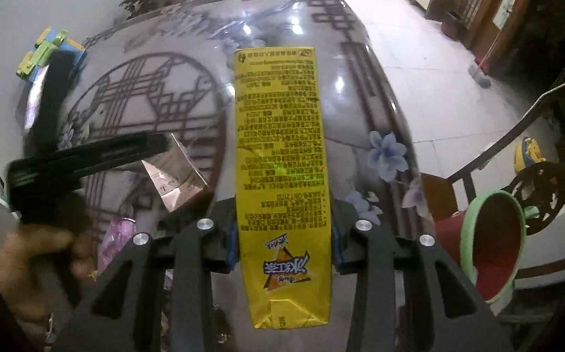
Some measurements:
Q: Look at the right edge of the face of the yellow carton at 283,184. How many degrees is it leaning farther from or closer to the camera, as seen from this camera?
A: 0°
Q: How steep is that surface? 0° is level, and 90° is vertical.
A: 18°
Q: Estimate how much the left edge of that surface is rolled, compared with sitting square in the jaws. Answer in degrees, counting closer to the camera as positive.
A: 0
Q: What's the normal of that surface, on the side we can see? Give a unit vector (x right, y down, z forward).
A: [0.01, -0.01, -1.00]
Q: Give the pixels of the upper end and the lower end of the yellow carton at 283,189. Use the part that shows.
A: 277,46 and 290,328
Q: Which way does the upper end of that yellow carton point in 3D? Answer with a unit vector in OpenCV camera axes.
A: [-0.05, -1.00, 0.01]
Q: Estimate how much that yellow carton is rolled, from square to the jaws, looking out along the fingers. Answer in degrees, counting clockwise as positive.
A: -3
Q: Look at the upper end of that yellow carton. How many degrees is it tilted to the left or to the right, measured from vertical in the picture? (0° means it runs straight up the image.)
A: 3° to the left
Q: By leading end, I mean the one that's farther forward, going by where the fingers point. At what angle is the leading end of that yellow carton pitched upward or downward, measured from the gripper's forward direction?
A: 62° upward
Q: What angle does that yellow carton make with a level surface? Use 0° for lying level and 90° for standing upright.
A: 18°
